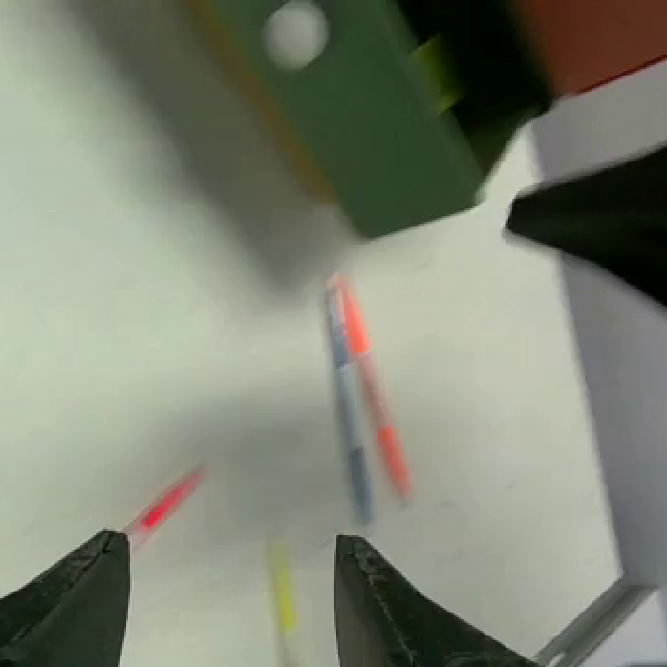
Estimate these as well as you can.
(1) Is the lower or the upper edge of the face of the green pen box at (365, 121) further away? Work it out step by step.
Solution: Normal (right, down, forward): x=-0.45, y=0.63, z=-0.63
Result: the lower edge
